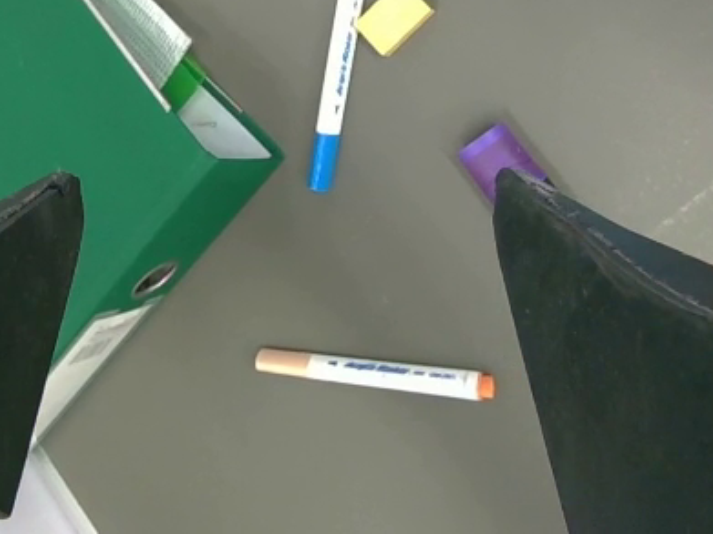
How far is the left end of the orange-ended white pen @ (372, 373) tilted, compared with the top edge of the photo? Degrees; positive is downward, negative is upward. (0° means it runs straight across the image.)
-7

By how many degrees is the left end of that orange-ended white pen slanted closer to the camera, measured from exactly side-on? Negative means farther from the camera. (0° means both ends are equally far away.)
-17

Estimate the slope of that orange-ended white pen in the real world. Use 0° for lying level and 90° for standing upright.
0 degrees

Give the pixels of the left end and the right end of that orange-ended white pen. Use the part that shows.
(255, 359) and (495, 388)

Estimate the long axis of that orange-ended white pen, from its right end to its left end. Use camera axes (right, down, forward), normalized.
(-0.95, -0.04, 0.31)

